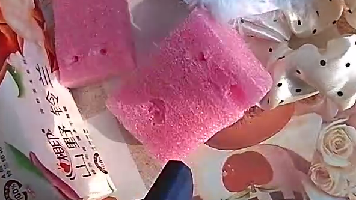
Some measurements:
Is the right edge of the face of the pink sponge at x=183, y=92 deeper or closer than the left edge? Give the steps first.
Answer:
Normal (right, down, forward): [-0.31, 0.31, -0.90]
Result: Closer
